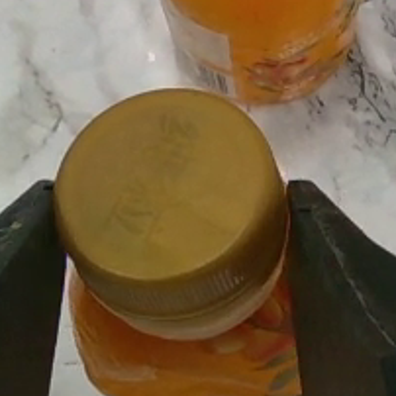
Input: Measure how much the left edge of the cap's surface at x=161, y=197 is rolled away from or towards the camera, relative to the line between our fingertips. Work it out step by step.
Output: Normal (right, down, forward): [-0.13, -0.44, -0.89]
Line between the fingertips: [1.00, -0.01, -0.01]
Result: Away by 6°.
